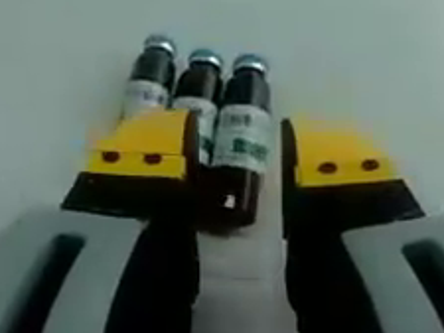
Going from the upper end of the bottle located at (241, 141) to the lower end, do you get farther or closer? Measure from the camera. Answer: closer
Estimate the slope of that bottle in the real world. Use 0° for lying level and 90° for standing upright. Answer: 1 degree
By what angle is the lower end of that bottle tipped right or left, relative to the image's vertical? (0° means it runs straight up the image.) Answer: 7 degrees left
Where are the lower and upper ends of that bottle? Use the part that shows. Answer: (230, 227) and (252, 55)
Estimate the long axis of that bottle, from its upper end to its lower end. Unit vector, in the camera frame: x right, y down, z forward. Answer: (-0.14, 0.93, -0.33)
